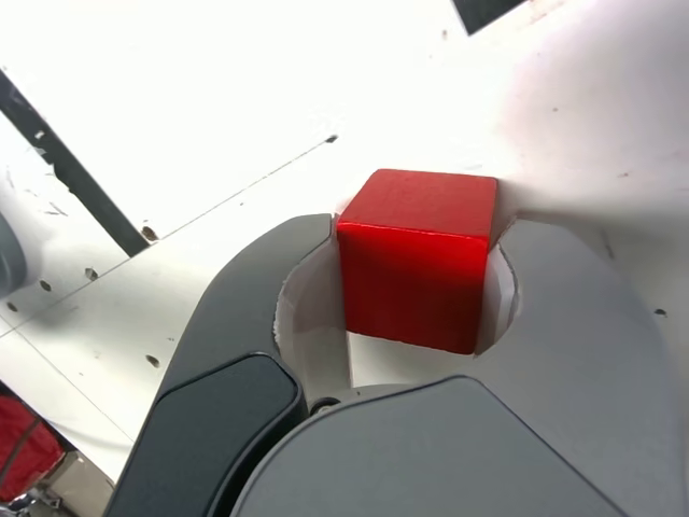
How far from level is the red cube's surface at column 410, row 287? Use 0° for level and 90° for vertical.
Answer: 5 deg
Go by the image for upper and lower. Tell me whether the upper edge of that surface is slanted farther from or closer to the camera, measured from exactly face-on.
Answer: Closer to the camera
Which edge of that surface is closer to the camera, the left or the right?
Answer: The right edge
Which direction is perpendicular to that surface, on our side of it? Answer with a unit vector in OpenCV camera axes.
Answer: (-0.32, 0.46, -0.83)
